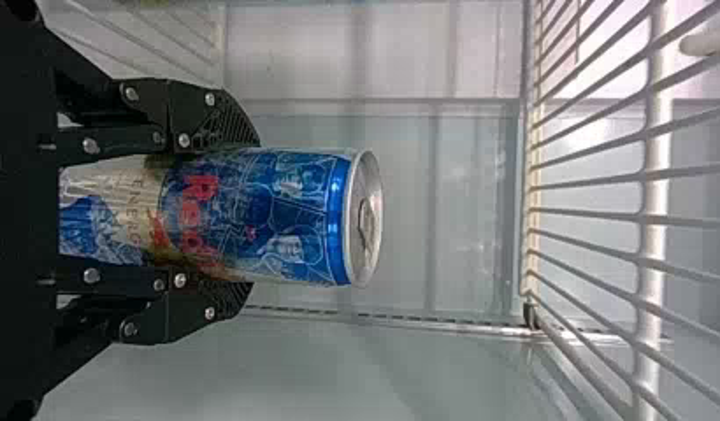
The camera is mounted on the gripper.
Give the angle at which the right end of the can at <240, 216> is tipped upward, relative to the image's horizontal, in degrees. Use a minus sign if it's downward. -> -2
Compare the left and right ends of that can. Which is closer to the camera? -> right
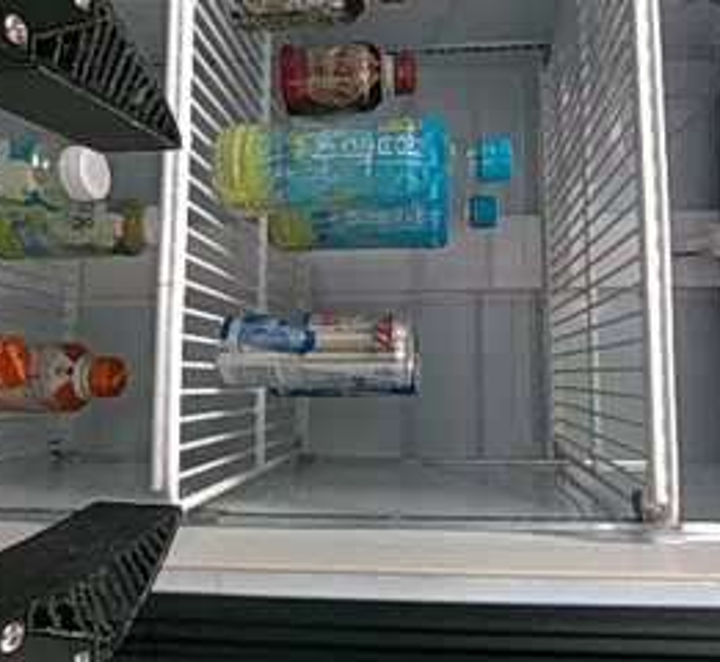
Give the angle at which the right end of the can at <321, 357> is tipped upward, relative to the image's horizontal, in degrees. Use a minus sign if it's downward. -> -2
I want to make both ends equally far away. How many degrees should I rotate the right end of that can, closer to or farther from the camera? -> turn it farther from the camera by 9 deg
